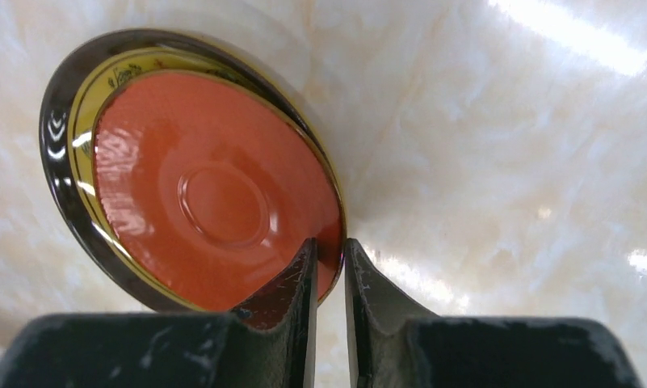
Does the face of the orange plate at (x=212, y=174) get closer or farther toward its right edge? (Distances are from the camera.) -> Closer
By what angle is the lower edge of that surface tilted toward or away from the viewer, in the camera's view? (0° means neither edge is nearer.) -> 24° away from the viewer
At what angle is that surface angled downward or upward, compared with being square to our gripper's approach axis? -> 26° upward
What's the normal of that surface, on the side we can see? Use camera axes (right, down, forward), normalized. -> x=-0.26, y=0.39, z=-0.88
